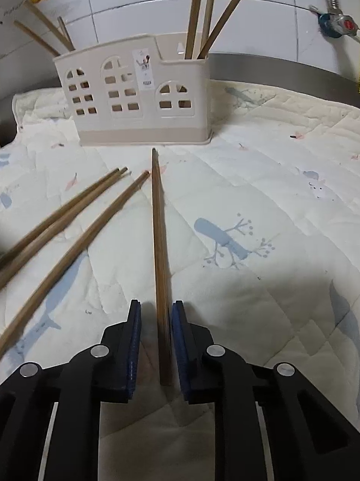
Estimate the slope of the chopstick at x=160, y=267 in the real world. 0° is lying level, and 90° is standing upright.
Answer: 1°
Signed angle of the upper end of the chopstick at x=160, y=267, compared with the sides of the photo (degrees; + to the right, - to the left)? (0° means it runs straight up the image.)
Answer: -3
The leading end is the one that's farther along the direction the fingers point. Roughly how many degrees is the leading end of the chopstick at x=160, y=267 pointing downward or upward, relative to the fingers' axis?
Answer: 36° upward
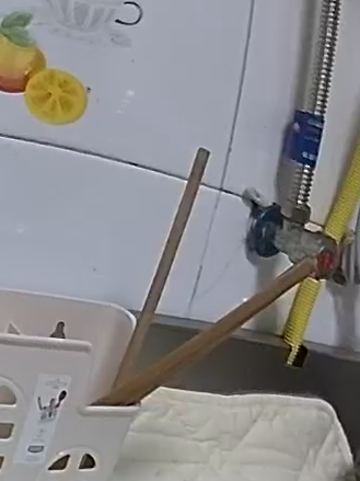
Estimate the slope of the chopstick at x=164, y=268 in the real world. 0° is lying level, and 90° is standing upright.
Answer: 77°
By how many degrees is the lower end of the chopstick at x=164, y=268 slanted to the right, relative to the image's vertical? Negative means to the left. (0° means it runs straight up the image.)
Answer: -20
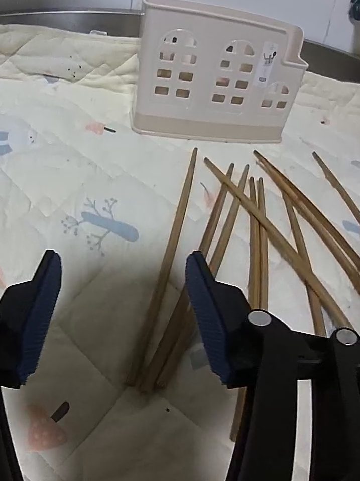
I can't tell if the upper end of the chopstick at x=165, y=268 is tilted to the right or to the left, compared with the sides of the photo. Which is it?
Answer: to the right
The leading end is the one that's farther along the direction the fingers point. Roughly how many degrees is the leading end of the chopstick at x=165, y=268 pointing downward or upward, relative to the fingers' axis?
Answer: 25° upward
